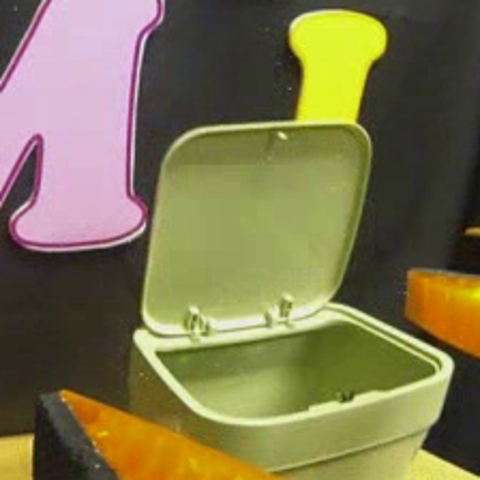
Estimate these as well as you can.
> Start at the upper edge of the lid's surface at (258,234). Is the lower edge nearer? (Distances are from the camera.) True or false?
False.
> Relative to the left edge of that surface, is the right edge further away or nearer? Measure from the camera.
Further away.
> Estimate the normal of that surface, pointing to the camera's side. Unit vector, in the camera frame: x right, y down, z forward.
x=0.51, y=0.31, z=-0.80
